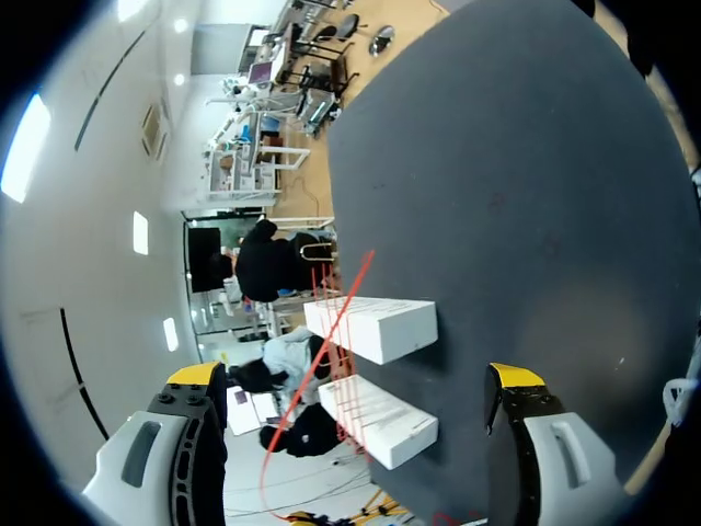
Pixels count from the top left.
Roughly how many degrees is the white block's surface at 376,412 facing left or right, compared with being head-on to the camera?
left by 7°
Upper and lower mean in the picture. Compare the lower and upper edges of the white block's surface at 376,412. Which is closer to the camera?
lower
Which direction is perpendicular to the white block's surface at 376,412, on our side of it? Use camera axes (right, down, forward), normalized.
[-0.10, -1.00, 0.02]
